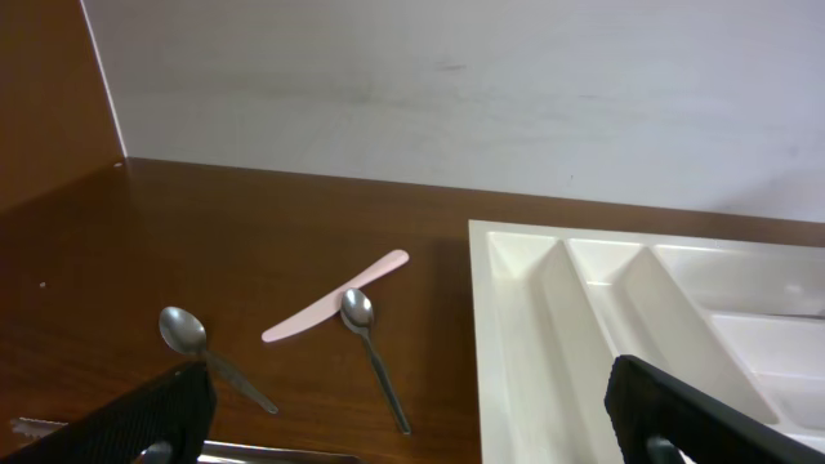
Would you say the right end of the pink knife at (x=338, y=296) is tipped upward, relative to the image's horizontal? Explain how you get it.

Ends: right (x=405, y=250); left (x=266, y=345)
Result: yes

